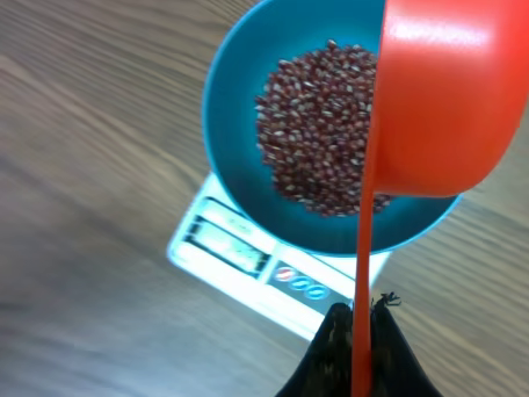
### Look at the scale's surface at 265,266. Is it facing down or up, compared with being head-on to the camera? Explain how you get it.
Normal (right, down, forward): (-0.25, 0.10, -0.96)
Result: Down

